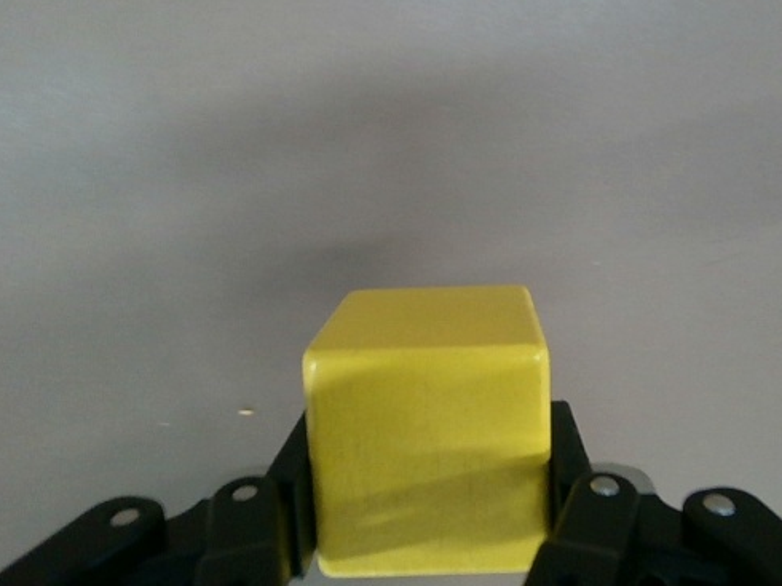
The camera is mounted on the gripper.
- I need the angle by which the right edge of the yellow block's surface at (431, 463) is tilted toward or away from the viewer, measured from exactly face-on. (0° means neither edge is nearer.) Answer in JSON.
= {"direction": "toward", "degrees": 3}
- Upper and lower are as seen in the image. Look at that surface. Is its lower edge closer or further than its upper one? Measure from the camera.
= further
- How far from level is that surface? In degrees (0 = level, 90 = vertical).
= 11 degrees
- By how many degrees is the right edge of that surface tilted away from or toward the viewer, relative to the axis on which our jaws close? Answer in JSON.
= {"direction": "away", "degrees": 1}
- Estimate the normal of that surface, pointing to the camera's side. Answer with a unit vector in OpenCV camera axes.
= (-0.12, 0.22, -0.97)
